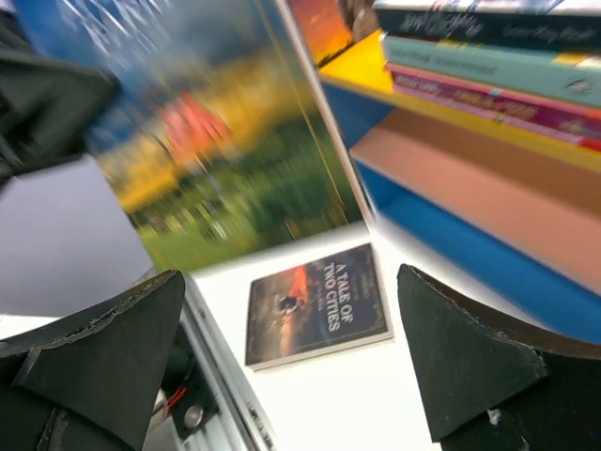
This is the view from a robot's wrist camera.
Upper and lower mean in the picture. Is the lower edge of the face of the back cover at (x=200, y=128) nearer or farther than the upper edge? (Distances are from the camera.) Farther.
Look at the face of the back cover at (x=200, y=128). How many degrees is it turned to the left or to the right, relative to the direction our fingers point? 21° to the left.
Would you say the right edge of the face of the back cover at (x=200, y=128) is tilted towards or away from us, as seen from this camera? Towards us.
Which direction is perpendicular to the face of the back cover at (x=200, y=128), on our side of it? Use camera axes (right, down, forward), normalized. x=-0.34, y=0.40, z=-0.85
